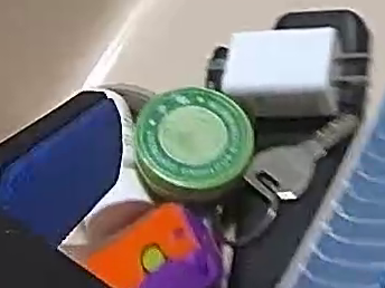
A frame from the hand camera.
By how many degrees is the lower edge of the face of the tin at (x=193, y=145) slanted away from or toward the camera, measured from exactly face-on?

toward by 29°

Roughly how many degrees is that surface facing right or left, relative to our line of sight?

left by 1°

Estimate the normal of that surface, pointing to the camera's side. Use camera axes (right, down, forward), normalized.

(-0.02, -0.49, -0.87)

